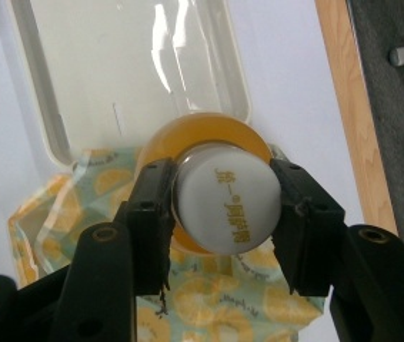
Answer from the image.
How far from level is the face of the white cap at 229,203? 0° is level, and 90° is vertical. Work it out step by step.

Normal (right, down, forward): [0.09, 0.04, -0.99]
Up: [0.33, 0.01, -0.94]
Result: 14°

